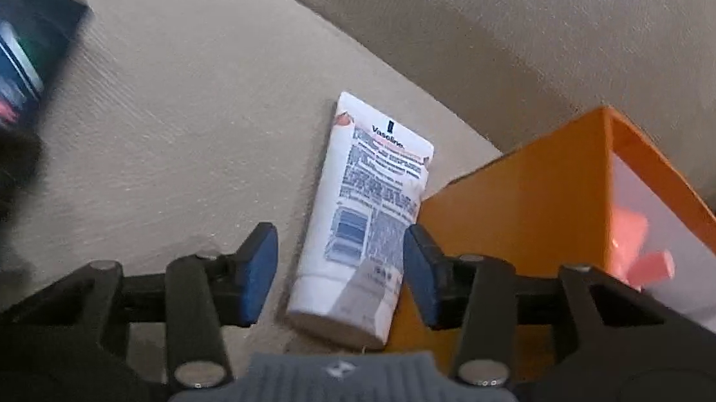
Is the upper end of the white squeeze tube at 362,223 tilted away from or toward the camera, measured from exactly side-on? away
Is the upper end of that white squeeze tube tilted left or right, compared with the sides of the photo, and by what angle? 14 deg right
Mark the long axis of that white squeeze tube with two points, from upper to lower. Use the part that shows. 392,101 and 331,343
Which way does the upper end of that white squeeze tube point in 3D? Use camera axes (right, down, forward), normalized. x=0.21, y=-0.82, z=0.53
